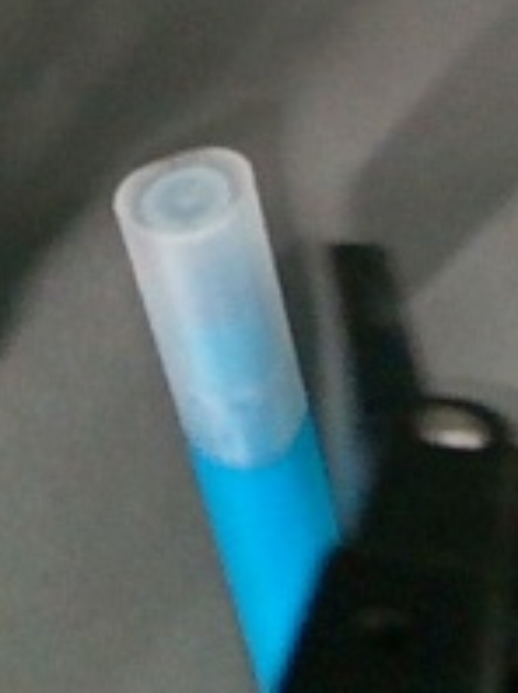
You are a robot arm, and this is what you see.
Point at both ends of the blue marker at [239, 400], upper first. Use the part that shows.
[175, 157] and [312, 676]
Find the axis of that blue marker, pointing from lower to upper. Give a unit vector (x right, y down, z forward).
[-0.20, -0.75, -0.63]
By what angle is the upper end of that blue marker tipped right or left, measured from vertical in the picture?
15° left
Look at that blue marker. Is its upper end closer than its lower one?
Yes
